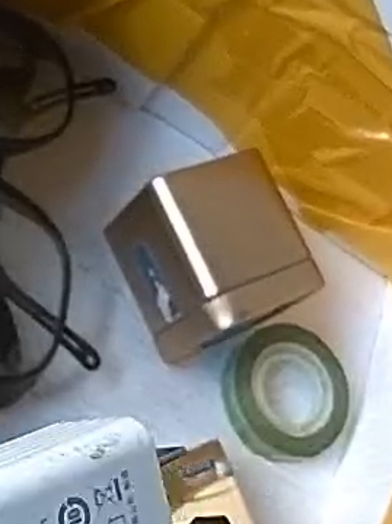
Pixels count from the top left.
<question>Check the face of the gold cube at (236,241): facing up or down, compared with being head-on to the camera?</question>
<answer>Up</answer>
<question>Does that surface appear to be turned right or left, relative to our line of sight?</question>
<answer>Right</answer>
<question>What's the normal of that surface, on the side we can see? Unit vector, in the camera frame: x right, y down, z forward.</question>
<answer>x=0.43, y=-0.35, z=-0.83</answer>
